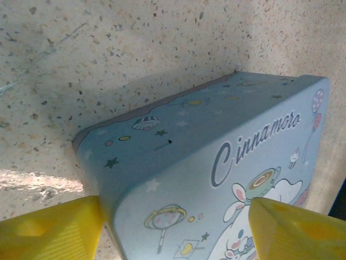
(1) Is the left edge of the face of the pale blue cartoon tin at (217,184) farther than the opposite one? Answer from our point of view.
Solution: nope
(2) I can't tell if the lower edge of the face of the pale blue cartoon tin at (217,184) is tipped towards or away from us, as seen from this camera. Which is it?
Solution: away
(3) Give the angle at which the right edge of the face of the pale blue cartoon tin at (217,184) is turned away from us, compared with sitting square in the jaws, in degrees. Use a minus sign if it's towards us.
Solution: 36
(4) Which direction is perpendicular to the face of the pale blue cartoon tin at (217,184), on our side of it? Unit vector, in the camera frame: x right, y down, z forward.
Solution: [0.58, 0.31, -0.76]
